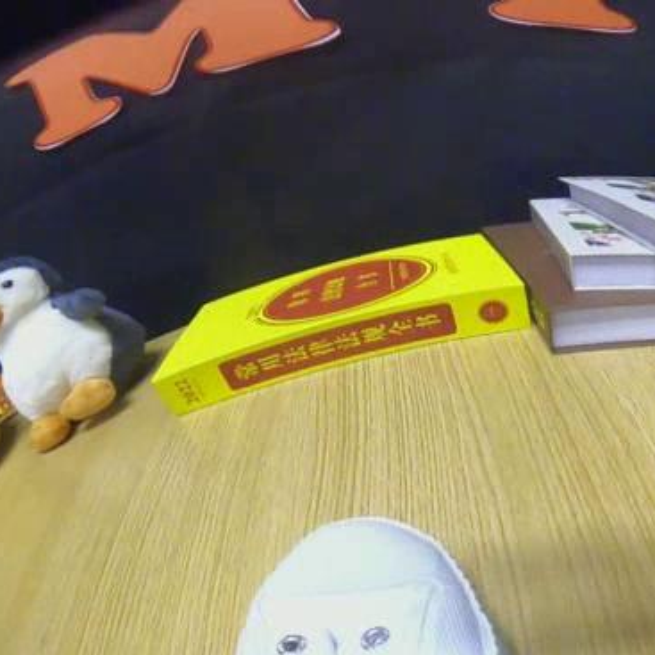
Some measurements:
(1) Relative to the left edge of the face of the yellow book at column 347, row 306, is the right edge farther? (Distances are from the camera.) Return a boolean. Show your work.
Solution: Normal (right, down, forward): [-0.33, -0.87, -0.37]
Result: false
